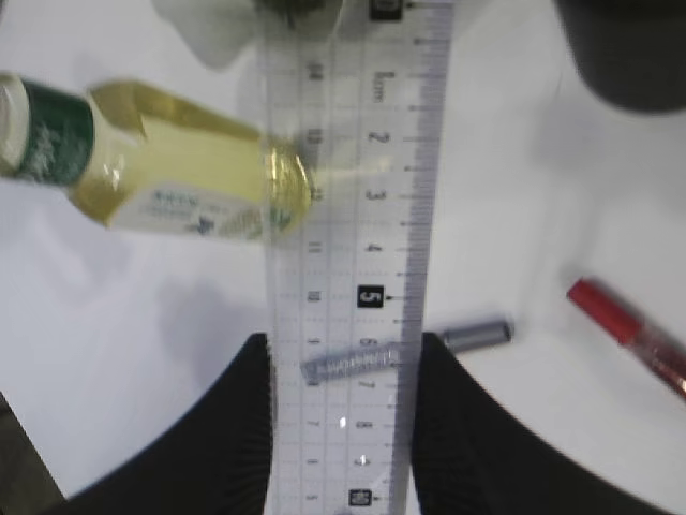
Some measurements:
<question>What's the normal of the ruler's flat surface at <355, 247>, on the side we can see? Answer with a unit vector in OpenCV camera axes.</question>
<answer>(-0.02, 0.42, -0.91)</answer>
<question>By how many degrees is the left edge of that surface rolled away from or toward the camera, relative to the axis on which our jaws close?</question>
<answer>2 deg away from the camera</answer>
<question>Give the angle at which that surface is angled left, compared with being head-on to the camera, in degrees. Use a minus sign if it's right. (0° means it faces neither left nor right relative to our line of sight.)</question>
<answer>0</answer>
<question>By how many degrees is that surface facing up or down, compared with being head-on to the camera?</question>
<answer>23 deg down</answer>
